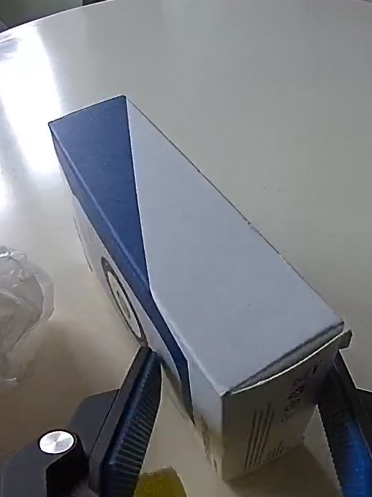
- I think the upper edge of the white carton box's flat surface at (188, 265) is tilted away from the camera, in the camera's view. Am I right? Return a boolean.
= True
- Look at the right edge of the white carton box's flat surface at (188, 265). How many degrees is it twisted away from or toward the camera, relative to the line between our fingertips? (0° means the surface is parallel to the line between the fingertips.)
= Toward by 2°.
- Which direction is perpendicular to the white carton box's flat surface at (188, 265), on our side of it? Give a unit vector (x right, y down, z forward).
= [-0.12, -0.65, -0.75]
